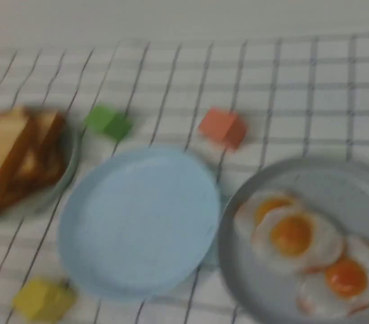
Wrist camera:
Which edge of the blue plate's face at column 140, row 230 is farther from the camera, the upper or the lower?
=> upper
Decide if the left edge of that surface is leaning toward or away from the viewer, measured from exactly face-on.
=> away
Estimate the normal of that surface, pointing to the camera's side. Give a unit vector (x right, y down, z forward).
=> [-0.43, -0.45, -0.78]
